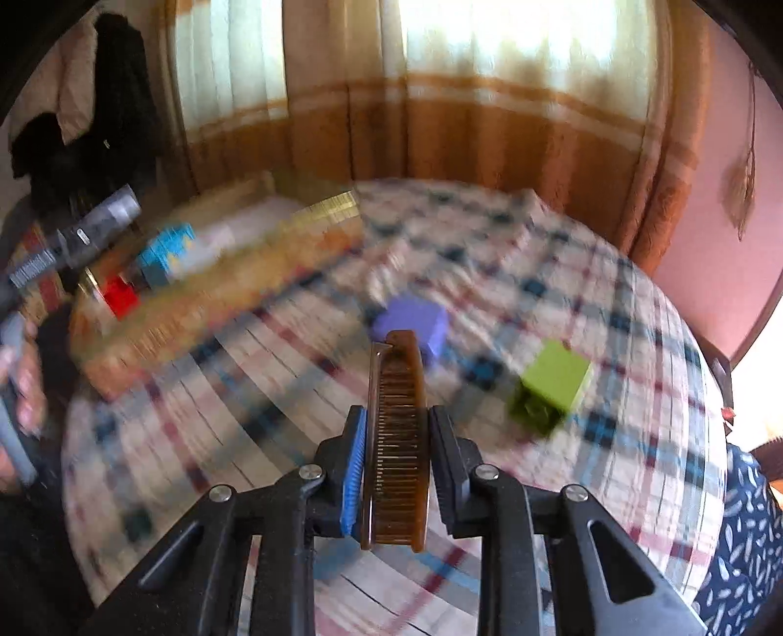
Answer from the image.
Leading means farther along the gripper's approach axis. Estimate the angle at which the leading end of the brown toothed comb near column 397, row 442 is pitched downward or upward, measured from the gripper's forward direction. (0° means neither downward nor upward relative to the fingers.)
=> upward by 32°
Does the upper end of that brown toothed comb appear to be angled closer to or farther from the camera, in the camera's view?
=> farther from the camera
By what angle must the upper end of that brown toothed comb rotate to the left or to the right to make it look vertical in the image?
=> turn it to the right by 2°
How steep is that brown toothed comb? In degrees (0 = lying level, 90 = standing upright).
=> 2°
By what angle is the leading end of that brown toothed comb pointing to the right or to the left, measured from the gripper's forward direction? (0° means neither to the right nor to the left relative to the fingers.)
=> to the left by 2°
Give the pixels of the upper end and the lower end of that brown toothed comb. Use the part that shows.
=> column 393, row 330 and column 402, row 552
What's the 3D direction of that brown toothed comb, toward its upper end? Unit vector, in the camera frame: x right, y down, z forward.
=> (-0.02, -0.69, 0.72)
